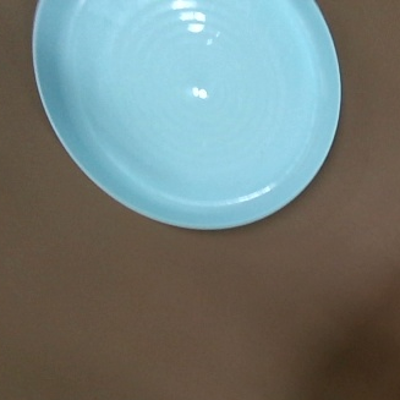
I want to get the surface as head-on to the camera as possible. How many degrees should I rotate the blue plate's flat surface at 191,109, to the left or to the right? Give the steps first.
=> Normal (right, down, forward): (-0.08, 0.12, -0.99)
Result: Turn it right by 5°.
